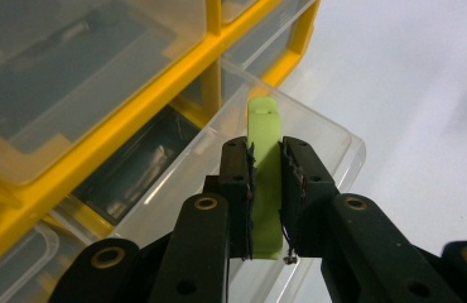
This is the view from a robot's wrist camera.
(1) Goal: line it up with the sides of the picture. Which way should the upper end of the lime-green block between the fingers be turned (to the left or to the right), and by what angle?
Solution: turn it right by 2 degrees
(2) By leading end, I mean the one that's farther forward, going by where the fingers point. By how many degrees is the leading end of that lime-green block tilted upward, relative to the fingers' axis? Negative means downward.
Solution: 57
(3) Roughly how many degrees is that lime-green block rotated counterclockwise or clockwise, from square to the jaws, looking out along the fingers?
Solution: 0 degrees
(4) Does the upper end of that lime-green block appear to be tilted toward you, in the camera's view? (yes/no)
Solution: no
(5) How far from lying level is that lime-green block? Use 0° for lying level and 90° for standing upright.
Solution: 12 degrees
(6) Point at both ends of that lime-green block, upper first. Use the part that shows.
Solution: 263,97 and 268,258
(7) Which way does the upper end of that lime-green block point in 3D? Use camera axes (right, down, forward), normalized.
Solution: [0.00, -0.96, 0.27]
